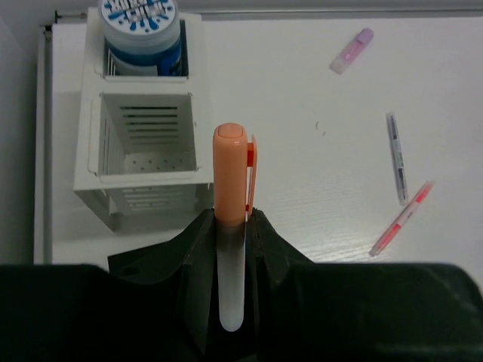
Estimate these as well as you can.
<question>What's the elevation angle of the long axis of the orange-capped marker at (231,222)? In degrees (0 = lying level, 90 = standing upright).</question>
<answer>54 degrees.</answer>
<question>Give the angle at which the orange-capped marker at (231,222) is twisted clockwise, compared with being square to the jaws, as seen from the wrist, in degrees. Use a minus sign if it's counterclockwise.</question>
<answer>3</answer>
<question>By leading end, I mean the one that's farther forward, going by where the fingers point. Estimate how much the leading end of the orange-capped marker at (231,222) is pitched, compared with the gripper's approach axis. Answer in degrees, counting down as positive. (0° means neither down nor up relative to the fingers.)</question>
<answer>-71</answer>
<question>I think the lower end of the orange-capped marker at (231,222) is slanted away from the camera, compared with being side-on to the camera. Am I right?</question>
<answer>Yes.</answer>
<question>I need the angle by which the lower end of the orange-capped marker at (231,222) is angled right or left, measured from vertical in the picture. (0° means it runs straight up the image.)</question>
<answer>1 degree left.</answer>
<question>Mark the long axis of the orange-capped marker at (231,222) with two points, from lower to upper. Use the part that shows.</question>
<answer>(228,330) and (233,124)</answer>
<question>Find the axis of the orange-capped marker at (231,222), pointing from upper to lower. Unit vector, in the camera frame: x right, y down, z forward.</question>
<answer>(-0.04, 0.85, 0.52)</answer>
